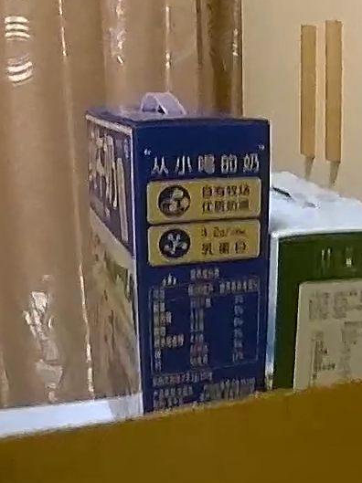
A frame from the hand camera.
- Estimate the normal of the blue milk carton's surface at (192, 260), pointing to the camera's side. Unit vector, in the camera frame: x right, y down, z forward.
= x=0.27, y=0.22, z=-0.94
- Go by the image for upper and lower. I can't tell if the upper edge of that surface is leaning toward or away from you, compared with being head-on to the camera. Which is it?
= toward
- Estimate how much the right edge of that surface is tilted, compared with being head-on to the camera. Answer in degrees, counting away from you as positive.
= 17
